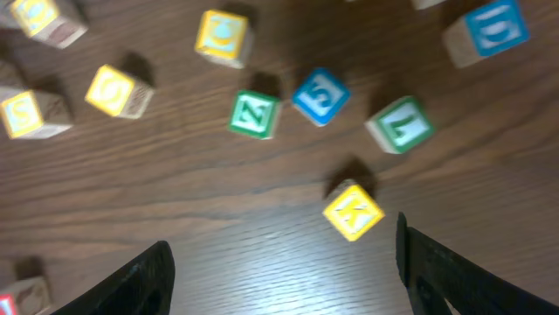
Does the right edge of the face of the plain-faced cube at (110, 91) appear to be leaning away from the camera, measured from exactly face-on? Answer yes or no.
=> No.
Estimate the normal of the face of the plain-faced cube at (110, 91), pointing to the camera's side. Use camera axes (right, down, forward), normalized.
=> (-0.09, 0.08, -0.99)
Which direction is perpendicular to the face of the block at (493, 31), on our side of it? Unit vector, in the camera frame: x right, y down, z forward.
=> (-0.15, 0.03, -0.99)
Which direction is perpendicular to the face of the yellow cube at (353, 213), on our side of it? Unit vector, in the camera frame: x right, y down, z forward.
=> (-0.11, 0.06, -0.99)
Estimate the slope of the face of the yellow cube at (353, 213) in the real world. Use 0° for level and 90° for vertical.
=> 1°.
